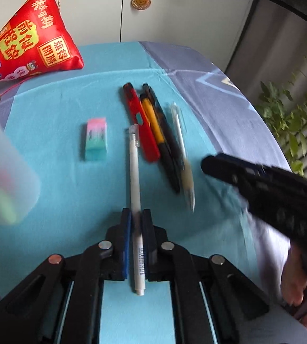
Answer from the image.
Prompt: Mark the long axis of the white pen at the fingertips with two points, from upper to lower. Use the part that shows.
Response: x=132, y=124 and x=140, y=295

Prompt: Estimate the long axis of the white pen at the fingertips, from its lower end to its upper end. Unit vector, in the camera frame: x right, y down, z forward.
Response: x=-0.09, y=-0.89, z=0.44

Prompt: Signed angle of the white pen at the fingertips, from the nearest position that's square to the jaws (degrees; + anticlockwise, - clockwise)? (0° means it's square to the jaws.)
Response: 4

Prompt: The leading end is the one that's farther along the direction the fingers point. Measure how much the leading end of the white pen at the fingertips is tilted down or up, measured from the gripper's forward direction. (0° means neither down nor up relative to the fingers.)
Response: up by 48°

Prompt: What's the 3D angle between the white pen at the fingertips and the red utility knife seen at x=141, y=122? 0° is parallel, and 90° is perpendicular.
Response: 12°

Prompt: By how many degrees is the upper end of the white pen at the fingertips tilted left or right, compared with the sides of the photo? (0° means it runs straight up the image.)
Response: left by 3°

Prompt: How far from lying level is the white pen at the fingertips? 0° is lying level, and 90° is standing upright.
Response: 1°

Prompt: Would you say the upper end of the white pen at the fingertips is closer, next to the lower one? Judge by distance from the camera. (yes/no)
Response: no

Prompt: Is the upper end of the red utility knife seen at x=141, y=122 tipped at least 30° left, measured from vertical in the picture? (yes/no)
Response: no

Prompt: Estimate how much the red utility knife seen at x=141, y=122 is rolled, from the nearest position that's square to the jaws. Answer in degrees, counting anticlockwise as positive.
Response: 19

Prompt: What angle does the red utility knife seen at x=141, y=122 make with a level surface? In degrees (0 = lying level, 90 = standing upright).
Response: 1°

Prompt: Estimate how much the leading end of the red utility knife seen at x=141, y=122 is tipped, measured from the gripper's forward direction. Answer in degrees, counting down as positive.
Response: -51

